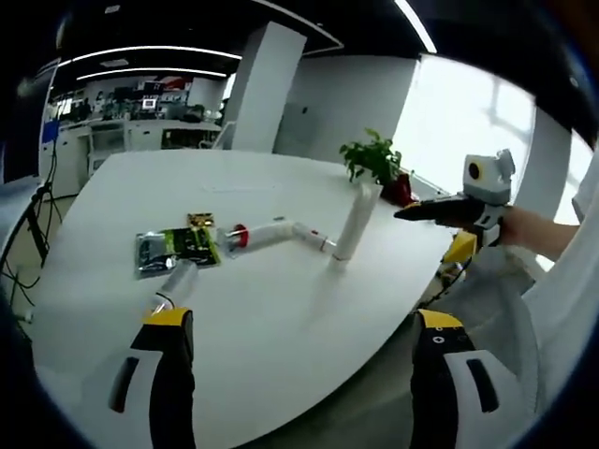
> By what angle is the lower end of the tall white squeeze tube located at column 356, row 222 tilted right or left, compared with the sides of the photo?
22° left.
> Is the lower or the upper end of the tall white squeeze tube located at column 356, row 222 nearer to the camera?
The upper end.
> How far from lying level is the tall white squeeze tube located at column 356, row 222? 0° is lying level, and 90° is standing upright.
88°.
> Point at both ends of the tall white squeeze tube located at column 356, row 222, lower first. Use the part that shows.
column 339, row 262 and column 372, row 181
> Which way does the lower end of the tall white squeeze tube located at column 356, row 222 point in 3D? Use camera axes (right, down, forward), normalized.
[-0.24, 0.86, 0.45]
